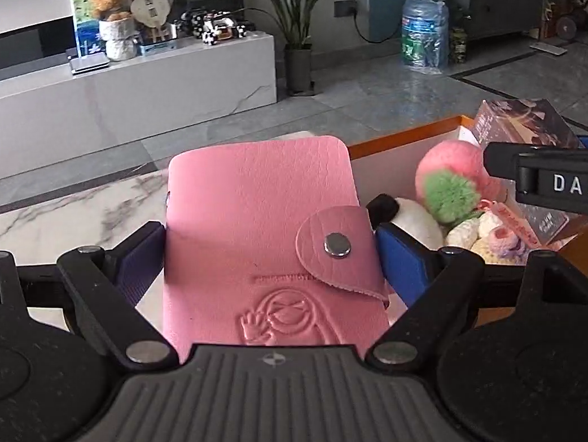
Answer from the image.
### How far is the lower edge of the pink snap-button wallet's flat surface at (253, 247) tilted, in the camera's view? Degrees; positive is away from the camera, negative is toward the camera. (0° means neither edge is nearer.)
-23

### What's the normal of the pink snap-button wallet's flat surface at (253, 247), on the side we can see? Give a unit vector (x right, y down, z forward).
[0.00, -0.45, -0.89]

